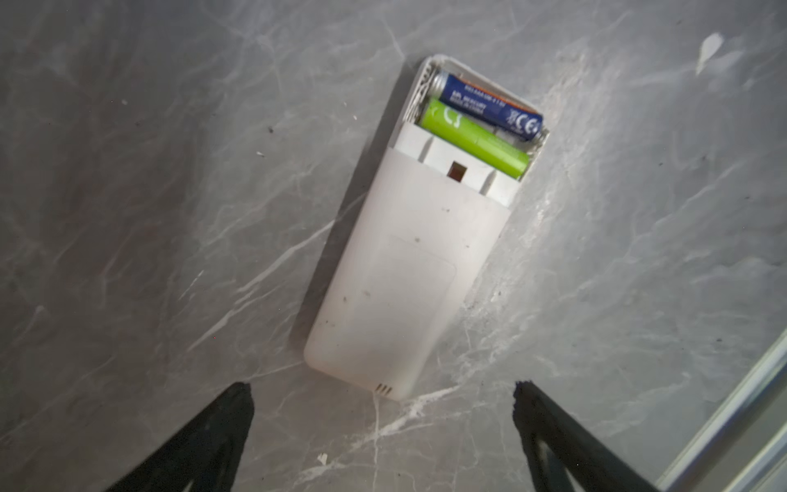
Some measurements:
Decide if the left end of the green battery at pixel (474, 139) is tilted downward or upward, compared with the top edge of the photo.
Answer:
Upward.
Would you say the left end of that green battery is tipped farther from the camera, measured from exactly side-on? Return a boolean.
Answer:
False
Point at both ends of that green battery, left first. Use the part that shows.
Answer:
(425, 109) and (525, 170)
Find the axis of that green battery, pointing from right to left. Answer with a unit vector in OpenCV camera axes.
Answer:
x=-0.89, y=-0.42, z=-0.19
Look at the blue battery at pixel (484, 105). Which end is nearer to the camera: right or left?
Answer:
The left end.
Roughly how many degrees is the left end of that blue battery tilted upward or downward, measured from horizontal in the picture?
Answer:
23° upward.
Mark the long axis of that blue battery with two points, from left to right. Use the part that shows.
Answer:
(431, 83) and (540, 129)
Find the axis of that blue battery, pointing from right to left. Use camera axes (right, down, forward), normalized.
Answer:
x=-0.94, y=-0.34, z=-0.10
